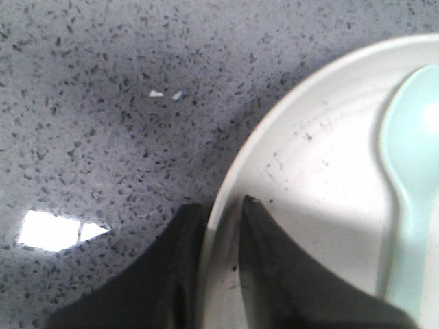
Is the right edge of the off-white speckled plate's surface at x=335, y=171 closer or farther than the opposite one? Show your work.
Normal (right, down, forward): (0.15, 0.05, -0.99)
Result: farther
